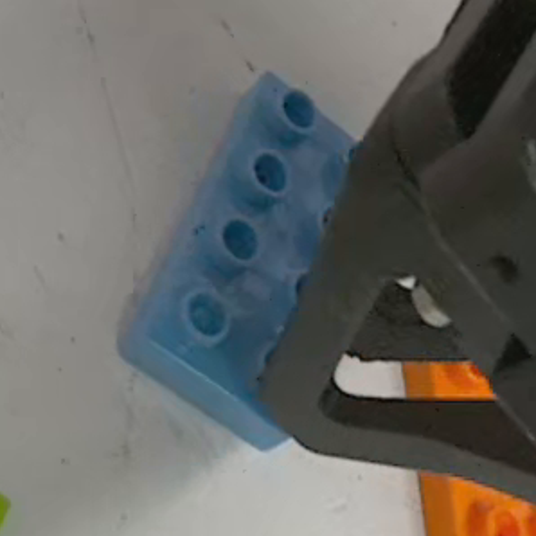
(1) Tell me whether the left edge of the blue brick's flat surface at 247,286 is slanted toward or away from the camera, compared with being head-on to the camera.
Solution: toward
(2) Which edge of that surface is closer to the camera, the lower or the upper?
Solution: lower
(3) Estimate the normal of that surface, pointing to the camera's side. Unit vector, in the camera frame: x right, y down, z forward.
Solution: x=0.46, y=-0.39, z=-0.80
